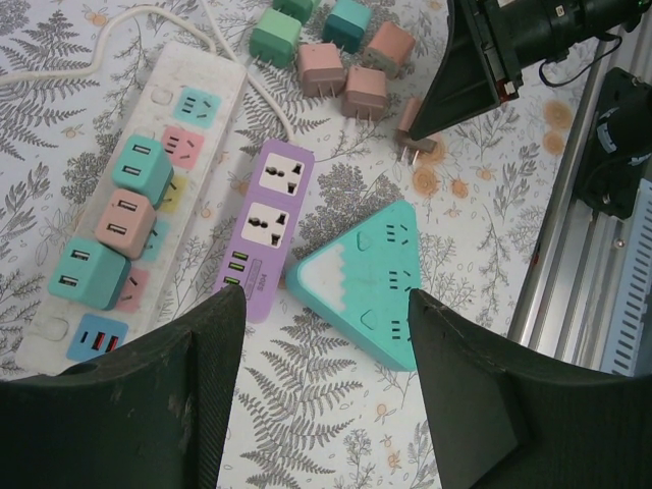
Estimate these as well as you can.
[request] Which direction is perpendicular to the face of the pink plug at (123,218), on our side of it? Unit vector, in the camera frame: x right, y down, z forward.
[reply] [0.25, -0.23, -0.94]
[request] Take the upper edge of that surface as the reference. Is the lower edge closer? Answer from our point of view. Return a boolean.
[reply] true
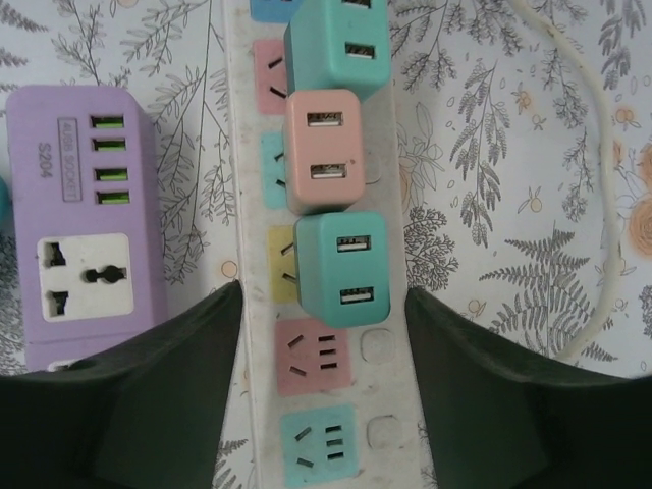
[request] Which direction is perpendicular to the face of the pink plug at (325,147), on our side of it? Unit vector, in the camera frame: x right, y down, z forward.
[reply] [0.14, 0.01, -0.99]
